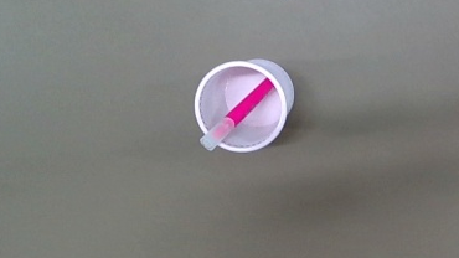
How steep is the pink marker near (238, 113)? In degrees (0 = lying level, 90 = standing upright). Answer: 42°
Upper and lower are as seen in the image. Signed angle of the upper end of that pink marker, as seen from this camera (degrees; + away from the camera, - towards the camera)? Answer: 25
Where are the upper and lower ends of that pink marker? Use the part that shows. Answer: (270, 81) and (205, 147)
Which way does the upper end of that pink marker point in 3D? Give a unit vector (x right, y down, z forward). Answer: [0.64, -0.67, 0.39]
